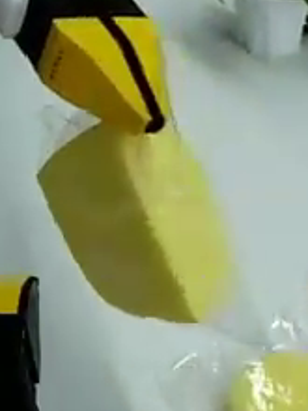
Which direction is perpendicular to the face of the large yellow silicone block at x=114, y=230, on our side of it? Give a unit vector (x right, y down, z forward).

[-0.67, 0.36, -0.65]

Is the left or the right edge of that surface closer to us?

the right edge

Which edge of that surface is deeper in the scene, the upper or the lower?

the lower edge

